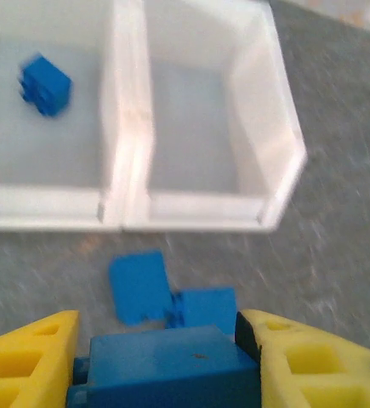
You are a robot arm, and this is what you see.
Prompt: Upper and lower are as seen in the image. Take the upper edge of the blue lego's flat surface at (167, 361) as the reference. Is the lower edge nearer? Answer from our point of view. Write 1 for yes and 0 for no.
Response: 1

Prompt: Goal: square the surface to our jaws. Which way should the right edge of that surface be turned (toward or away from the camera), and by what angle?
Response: turn it 1° away from the camera

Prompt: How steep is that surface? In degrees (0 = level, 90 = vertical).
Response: 69°

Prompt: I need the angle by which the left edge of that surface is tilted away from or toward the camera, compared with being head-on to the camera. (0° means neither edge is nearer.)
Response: 4° away

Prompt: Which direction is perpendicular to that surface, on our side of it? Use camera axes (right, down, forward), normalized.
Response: [-0.03, -1.00, -0.06]

